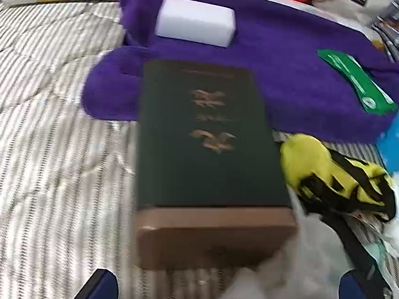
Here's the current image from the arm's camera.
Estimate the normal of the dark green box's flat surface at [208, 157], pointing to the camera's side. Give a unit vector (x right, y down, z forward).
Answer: [0.17, -0.61, -0.77]
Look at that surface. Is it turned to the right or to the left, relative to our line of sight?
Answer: To the right.
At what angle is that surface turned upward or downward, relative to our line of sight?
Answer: 37° upward.
